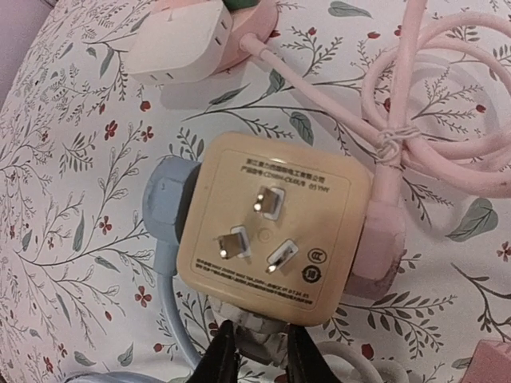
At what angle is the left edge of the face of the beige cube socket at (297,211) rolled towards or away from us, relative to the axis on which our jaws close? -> Away by 13 degrees
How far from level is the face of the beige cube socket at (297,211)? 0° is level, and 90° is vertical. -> 6 degrees
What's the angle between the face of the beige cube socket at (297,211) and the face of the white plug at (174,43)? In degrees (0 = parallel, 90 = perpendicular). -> 7 degrees
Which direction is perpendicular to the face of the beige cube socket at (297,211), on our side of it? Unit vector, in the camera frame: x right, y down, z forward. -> x=-0.23, y=-0.12, z=-0.97
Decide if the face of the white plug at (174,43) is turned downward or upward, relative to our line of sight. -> Up
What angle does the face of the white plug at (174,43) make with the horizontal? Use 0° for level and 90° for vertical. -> 1 degree
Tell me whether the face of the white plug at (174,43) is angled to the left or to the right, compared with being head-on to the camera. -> Left
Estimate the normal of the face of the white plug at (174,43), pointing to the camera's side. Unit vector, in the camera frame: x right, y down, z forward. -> x=-0.32, y=-0.19, z=-0.93
